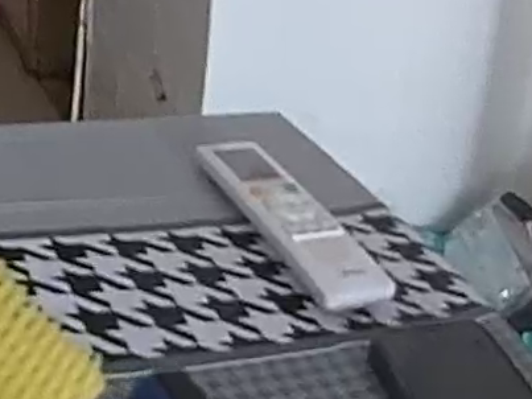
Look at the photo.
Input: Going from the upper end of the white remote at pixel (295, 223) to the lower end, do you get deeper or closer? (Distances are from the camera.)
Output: closer
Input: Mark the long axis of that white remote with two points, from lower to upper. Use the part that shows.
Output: (376, 316) and (209, 134)
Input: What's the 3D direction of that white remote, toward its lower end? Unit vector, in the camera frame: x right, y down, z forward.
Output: x=0.45, y=0.45, z=-0.77
